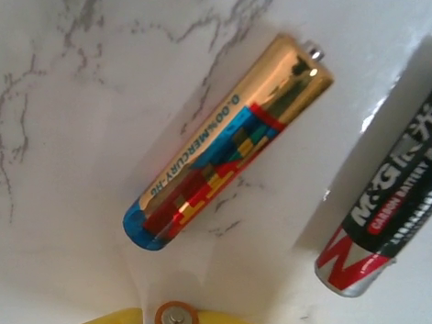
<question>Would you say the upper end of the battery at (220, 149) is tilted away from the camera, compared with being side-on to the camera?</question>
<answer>No</answer>
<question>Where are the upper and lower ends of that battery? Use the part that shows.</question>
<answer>(315, 45) and (134, 242)</answer>
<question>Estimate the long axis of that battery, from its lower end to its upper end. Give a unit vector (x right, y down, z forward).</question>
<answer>x=0.62, y=-0.67, z=-0.40</answer>
